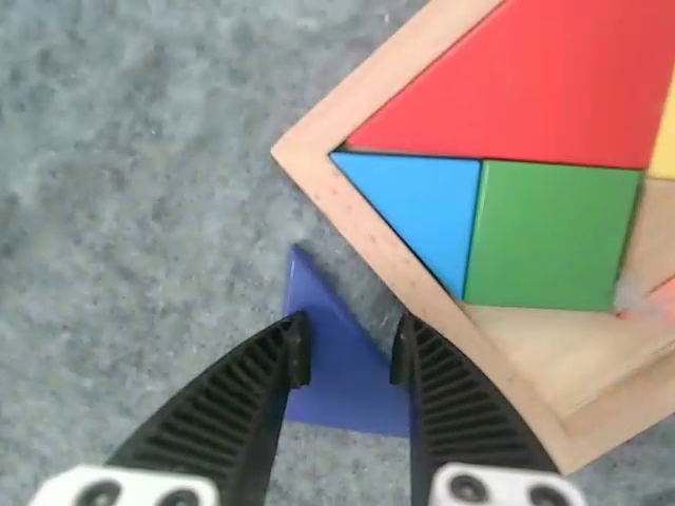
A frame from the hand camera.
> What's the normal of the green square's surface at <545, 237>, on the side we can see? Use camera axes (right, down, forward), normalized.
[0.01, 0.29, -0.96]
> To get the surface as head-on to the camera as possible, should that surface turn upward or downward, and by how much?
turn it 16° up
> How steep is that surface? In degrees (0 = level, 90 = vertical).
1°
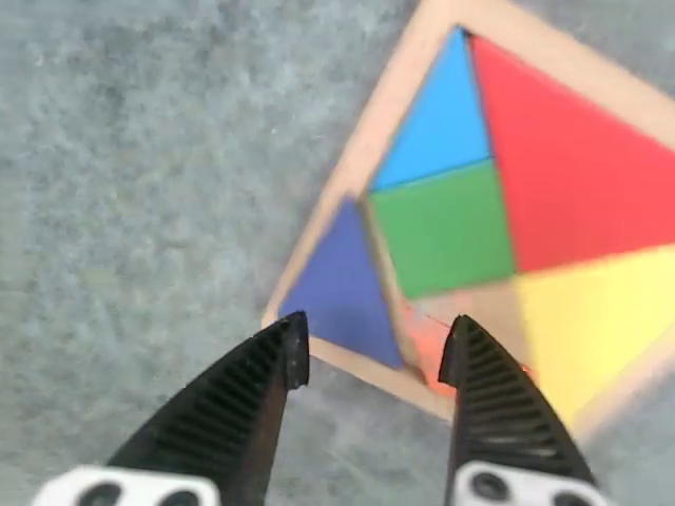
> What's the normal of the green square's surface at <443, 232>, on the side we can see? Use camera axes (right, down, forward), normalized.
[-0.07, 0.48, -0.88]
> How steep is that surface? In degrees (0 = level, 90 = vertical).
2°
